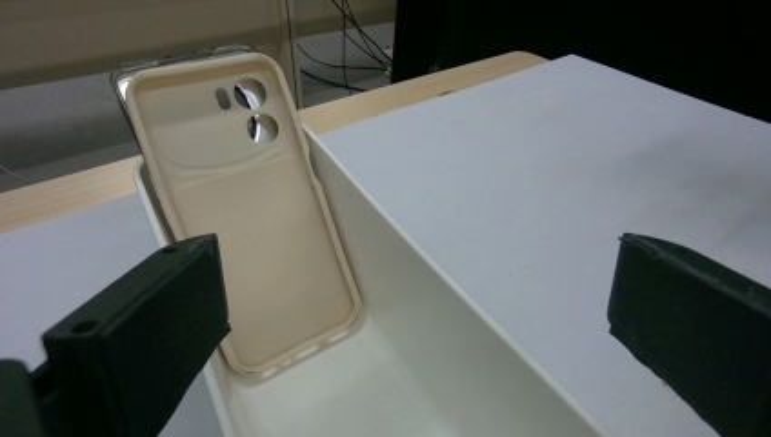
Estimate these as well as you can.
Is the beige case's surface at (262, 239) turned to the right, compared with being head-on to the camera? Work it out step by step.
Normal (right, down, forward): x=0.44, y=-0.02, z=-0.90
Result: Yes.

